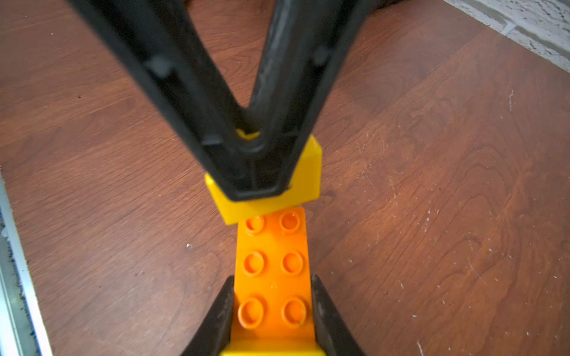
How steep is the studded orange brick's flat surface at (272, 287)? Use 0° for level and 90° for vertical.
8 degrees
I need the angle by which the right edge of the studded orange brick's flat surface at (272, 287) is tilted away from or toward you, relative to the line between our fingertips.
1 degree away
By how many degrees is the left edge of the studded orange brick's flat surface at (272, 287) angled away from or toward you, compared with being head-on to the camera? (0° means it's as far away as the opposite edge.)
0 degrees
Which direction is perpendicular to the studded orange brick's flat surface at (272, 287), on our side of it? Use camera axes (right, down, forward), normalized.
x=0.05, y=-0.52, z=-0.85
